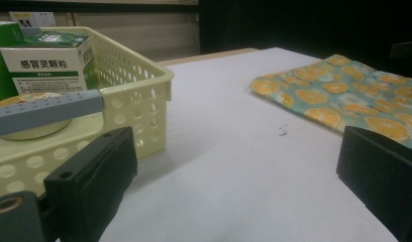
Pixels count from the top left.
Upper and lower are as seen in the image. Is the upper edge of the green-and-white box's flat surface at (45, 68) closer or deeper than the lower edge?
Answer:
Closer
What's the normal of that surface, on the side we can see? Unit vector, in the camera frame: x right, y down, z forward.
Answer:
(0.26, 0.49, -0.83)
